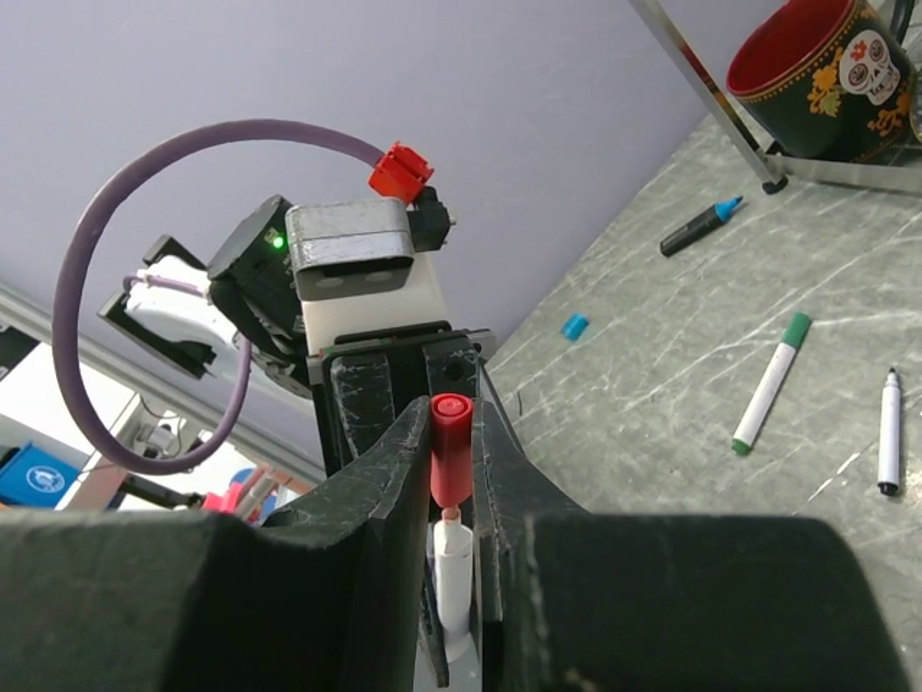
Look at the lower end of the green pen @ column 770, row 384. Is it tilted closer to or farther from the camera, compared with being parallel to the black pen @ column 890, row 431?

farther

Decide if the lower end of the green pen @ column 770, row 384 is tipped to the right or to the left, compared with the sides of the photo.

left

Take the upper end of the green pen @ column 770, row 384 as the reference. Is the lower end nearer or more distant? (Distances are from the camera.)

nearer

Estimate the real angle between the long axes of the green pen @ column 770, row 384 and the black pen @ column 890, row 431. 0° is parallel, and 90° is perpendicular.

17 deg

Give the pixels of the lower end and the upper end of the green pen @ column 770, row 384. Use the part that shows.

column 738, row 453 and column 804, row 313

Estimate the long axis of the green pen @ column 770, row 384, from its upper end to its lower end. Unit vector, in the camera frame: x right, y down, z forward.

x=-0.52, y=0.83, z=-0.19

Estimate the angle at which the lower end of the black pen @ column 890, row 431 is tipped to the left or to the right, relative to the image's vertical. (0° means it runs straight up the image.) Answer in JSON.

{"direction": "left", "degrees": 2}

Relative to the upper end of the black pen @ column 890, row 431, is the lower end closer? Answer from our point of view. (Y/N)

Y

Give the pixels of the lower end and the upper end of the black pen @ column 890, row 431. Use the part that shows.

column 887, row 495 and column 892, row 368

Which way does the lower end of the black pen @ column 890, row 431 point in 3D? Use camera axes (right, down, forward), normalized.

x=-0.40, y=0.79, z=-0.47

